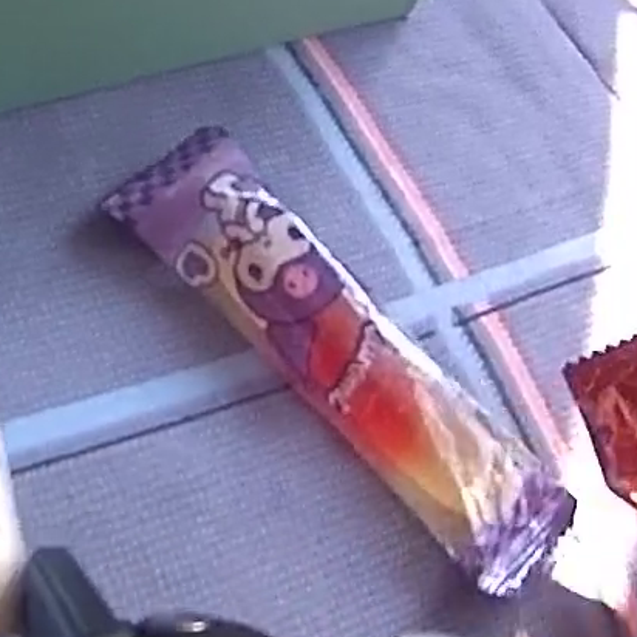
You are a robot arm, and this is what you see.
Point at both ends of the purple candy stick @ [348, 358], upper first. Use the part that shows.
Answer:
[147, 154] and [540, 569]
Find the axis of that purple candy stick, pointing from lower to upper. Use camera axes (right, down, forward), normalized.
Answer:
[-0.70, -0.71, 0.02]
